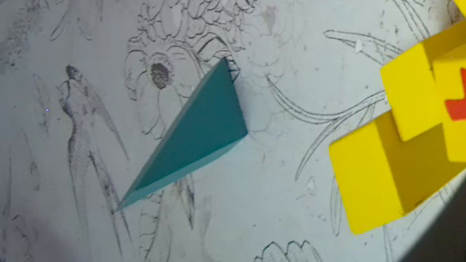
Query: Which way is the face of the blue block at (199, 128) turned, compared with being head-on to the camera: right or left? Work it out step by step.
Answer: Normal (right, down, forward): x=0.22, y=-0.25, z=-0.94
Result: Right
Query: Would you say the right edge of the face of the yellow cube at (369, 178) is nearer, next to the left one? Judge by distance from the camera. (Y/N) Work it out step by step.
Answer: Normal (right, down, forward): x=-0.88, y=0.31, z=-0.36
Result: Y
